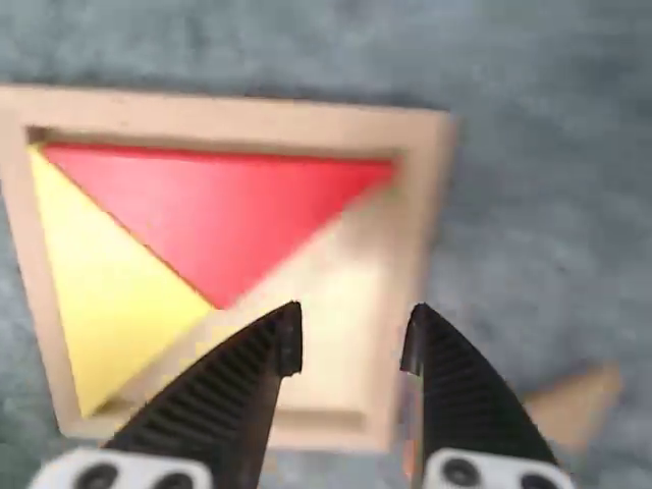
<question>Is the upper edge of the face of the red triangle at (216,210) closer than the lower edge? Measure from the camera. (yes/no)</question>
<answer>Yes.</answer>
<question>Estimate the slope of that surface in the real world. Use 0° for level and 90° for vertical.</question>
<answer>1 degree.</answer>
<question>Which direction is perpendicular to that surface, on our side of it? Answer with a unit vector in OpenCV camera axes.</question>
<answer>x=-0.05, y=0.42, z=-0.91</answer>
